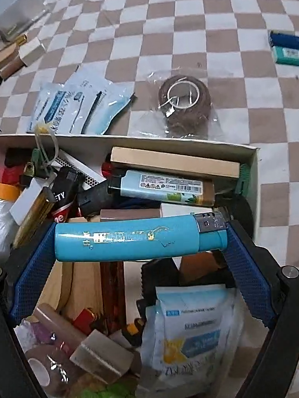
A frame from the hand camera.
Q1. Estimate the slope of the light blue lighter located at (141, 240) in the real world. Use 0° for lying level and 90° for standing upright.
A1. 14 degrees

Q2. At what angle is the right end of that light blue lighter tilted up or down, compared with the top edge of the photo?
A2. 6 degrees up

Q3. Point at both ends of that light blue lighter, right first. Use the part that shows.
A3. (226, 227) and (54, 245)

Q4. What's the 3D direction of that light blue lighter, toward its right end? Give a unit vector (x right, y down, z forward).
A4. x=0.99, y=-0.11, z=0.03

